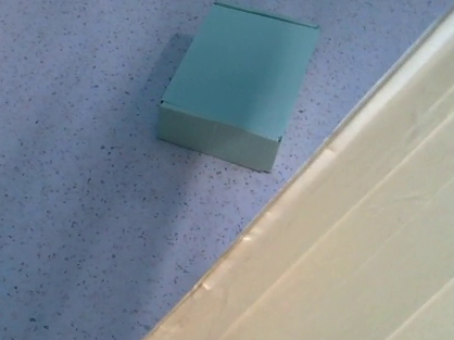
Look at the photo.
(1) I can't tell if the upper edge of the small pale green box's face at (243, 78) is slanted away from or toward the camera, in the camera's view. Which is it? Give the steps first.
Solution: Normal (right, down, forward): x=0.21, y=-0.60, z=-0.77
Result: Away
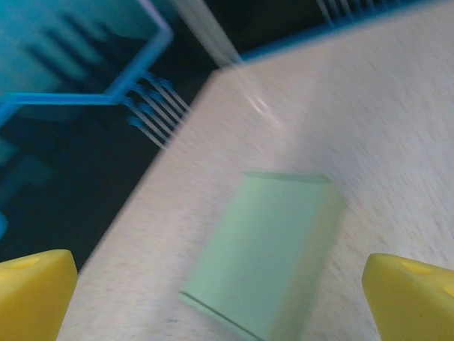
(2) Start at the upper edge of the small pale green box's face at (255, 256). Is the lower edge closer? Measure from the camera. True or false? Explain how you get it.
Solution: Normal (right, down, forward): x=-0.56, y=-0.59, z=-0.59
Result: True
